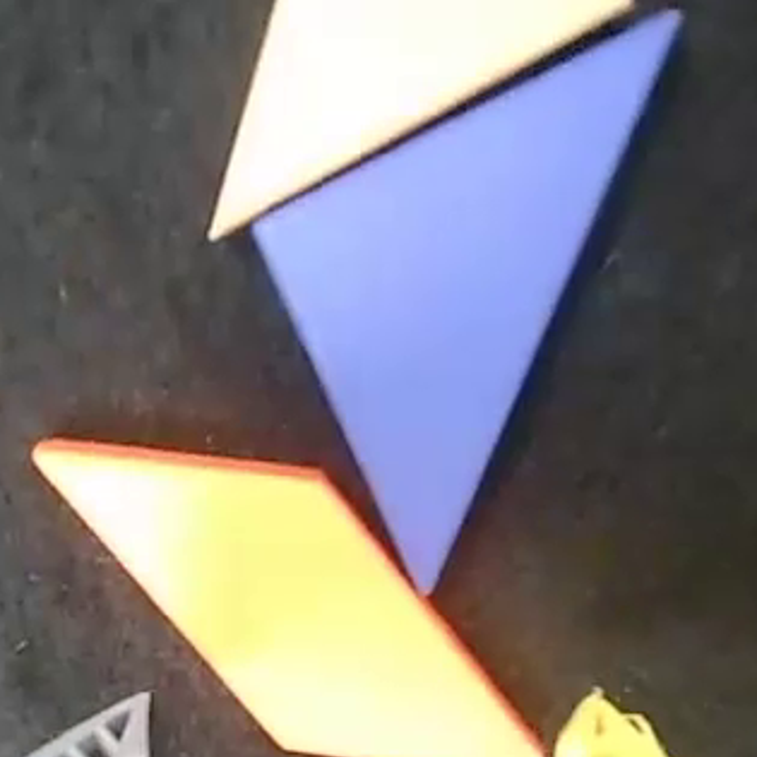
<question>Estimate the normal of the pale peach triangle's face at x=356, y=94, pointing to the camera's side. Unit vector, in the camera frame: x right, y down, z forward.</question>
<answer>x=-0.06, y=0.13, z=-0.99</answer>
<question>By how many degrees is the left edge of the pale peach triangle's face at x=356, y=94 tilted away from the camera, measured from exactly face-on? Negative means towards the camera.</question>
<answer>5</answer>
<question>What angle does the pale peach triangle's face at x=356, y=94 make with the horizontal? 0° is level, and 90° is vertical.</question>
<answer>7 degrees</answer>
